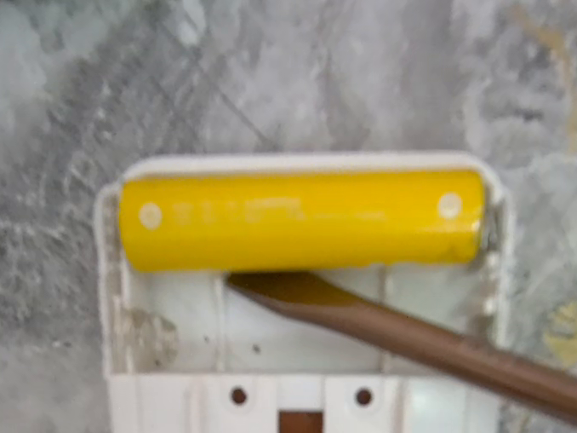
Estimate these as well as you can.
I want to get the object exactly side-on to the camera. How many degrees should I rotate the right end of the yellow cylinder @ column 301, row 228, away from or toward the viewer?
turn it 4 degrees away from the viewer
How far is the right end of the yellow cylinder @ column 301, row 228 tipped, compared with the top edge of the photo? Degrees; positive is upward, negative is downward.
2
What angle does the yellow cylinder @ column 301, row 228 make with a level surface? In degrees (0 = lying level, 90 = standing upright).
1 degree
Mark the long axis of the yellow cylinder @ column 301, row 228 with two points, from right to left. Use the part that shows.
column 484, row 223 and column 119, row 234
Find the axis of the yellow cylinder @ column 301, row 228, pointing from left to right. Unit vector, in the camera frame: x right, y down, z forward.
[1.00, -0.03, -0.09]
